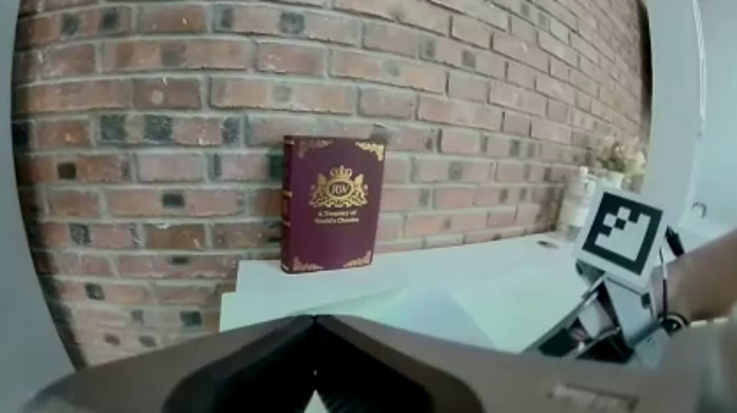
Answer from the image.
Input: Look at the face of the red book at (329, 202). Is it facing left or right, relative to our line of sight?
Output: right
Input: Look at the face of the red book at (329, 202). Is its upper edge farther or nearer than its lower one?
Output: nearer
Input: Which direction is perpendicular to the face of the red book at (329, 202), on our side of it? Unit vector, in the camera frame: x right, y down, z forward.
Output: [0.46, 0.28, -0.84]
